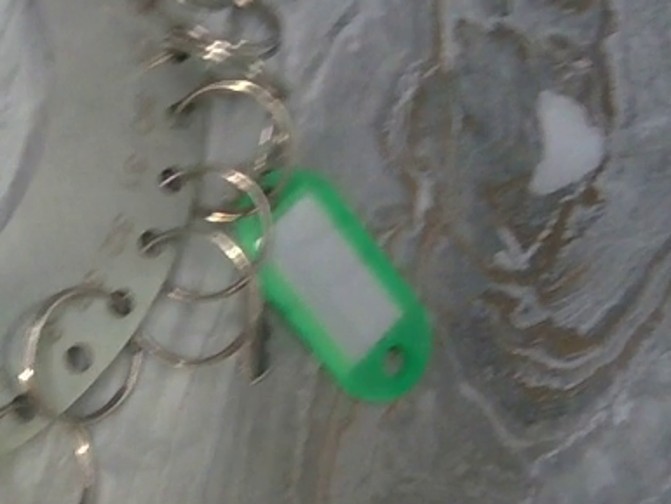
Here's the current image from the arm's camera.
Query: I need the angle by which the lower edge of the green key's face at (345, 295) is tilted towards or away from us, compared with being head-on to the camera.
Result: towards by 5 degrees
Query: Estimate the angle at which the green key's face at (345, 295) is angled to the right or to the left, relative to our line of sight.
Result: right by 30 degrees
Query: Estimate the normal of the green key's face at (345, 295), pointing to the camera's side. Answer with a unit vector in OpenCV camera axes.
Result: x=0.49, y=-0.14, z=-0.86
